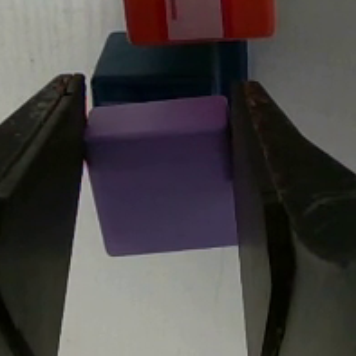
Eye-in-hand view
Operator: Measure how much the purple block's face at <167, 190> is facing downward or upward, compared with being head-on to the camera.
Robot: down by 37 degrees
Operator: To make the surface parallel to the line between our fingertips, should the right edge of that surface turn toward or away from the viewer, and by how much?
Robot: turn it away from the viewer by 1 degree
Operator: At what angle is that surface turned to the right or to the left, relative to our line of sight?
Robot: left by 3 degrees
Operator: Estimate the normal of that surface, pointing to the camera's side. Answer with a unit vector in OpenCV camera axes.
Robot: (-0.03, 0.59, -0.81)
